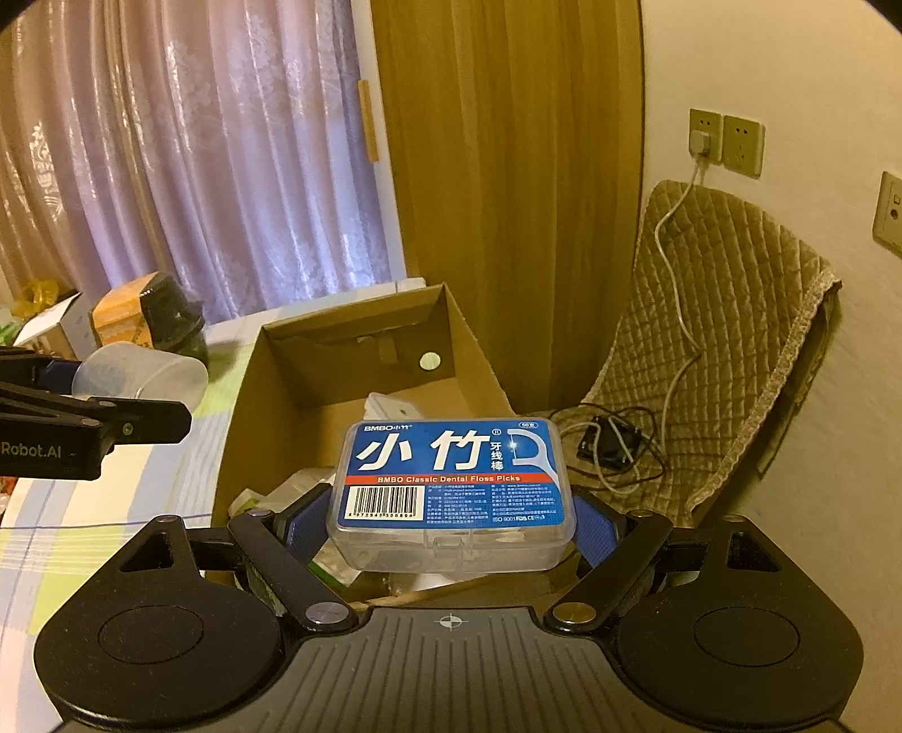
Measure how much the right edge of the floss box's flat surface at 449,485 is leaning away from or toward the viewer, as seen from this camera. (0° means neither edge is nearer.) toward the viewer by 3°
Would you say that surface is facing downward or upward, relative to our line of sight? upward
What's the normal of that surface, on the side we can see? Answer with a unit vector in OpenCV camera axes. x=-0.04, y=-0.78, z=-0.62
